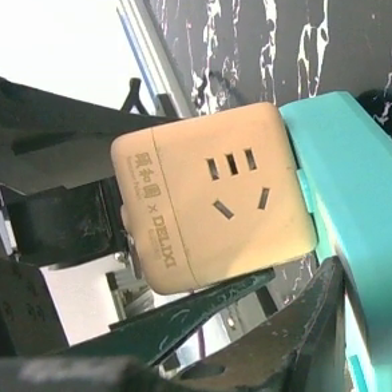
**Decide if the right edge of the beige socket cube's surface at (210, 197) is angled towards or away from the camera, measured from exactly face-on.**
towards

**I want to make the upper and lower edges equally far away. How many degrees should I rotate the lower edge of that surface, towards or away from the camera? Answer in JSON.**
{"turn": "away", "degrees": 7}

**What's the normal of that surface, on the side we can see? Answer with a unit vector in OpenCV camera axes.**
(-0.18, -0.12, -0.98)

